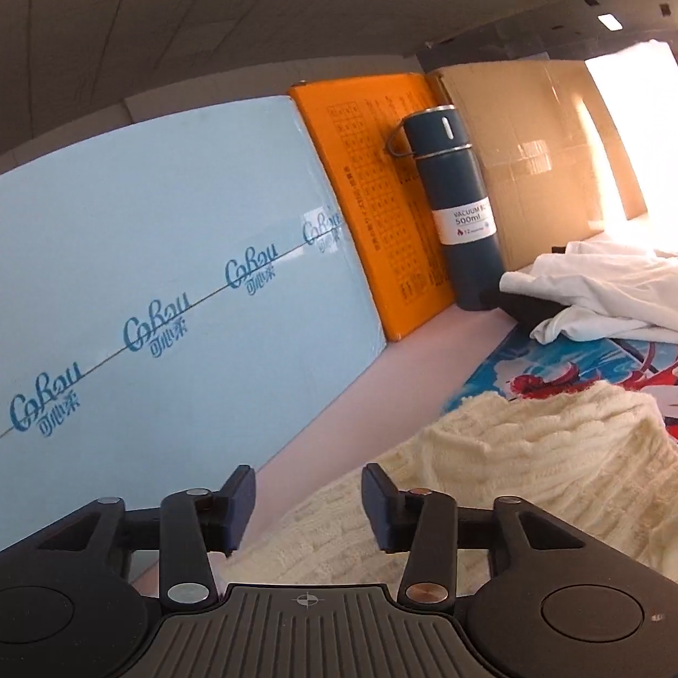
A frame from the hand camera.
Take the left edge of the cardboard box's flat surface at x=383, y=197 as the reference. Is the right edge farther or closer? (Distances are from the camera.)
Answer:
Farther
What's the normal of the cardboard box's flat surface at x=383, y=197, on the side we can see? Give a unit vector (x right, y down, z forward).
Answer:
[0.56, 0.09, -0.83]
